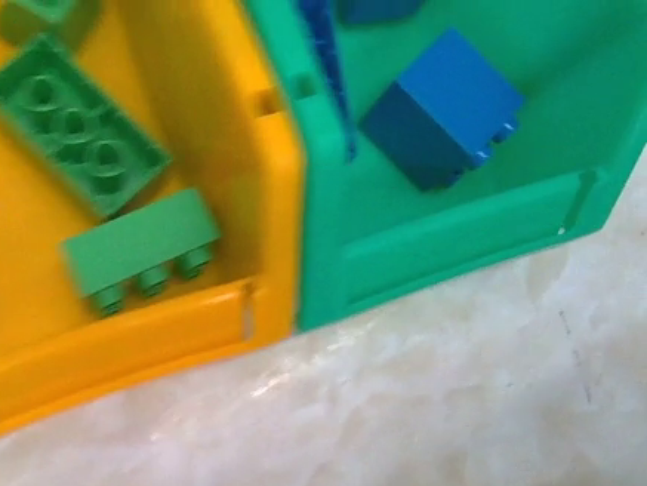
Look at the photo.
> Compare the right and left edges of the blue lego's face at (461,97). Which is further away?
Right.
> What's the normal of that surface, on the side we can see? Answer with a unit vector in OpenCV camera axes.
(0.35, -0.27, -0.90)
